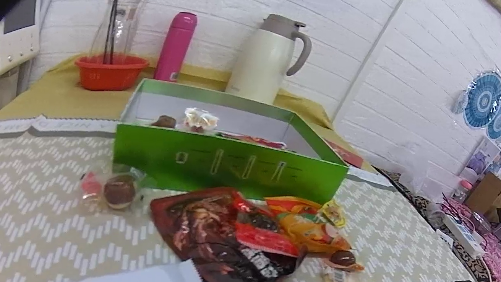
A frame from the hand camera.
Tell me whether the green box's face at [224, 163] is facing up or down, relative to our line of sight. down
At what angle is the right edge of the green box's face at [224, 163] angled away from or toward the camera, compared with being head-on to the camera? away by 10°
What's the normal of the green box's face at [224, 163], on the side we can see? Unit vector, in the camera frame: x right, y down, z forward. [0.21, 0.44, -0.87]
